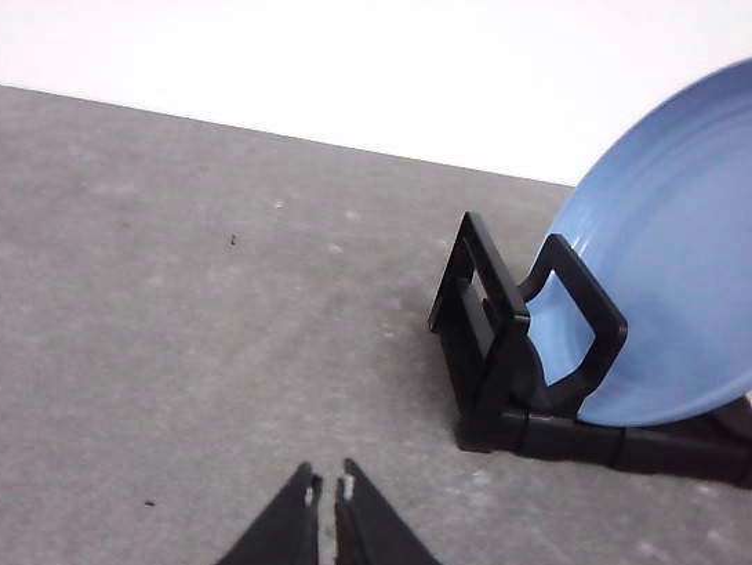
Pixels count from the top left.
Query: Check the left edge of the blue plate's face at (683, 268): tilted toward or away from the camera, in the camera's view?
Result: Away
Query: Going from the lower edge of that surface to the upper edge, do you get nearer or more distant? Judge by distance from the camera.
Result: More distant
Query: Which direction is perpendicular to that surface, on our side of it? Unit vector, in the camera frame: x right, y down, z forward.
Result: [-0.84, -0.43, -0.32]
